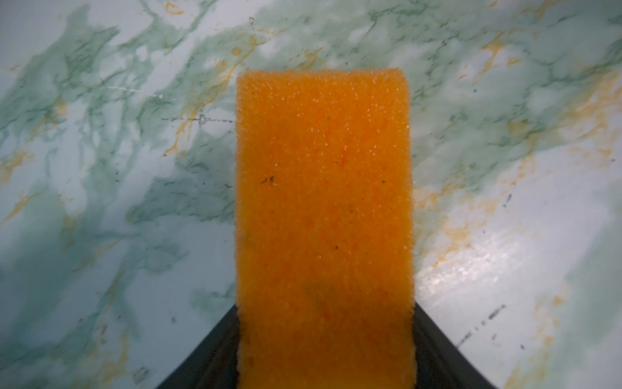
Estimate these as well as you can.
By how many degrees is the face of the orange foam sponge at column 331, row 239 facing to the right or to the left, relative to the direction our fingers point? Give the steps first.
Normal (right, down, forward): x=-0.08, y=-0.01, z=-1.00
Fingers: x=0.04, y=-0.50, z=0.87
Result: left by 2 deg

